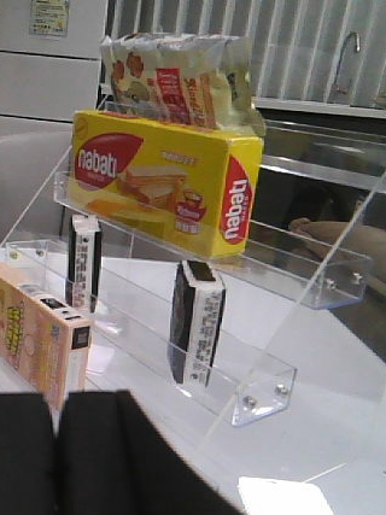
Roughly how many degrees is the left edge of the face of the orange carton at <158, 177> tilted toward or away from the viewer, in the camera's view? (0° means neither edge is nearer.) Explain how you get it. Normal (right, down, forward): (-0.69, 0.17, -0.71)
Result: 47 degrees away
